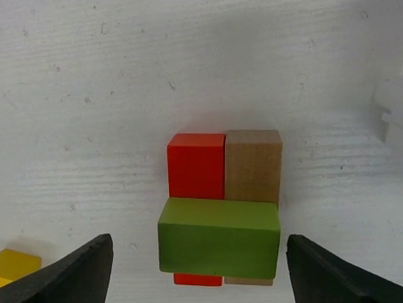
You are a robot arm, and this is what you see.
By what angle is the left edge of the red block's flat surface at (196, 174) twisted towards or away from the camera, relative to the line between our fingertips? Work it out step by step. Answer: Normal (right, down, forward): [-0.11, 0.28, -0.95]
Line between the fingertips: [1.00, 0.00, -0.01]
Result: Away by 5 degrees
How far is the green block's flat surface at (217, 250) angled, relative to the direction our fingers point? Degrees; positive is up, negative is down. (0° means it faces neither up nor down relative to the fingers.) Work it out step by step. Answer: Normal (right, down, forward): [-0.14, 0.25, -0.96]
Fingers: [0.01, -0.69, 0.73]
Result: 29
